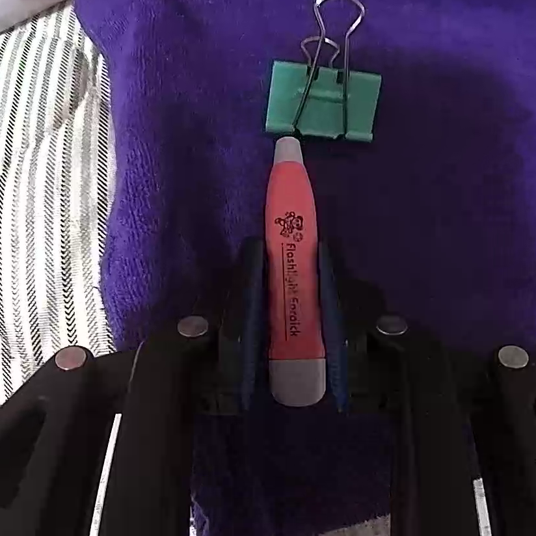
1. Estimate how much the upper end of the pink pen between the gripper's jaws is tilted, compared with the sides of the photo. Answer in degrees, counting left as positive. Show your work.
Ends: upper (284, 137); lower (301, 406)
Result: 4
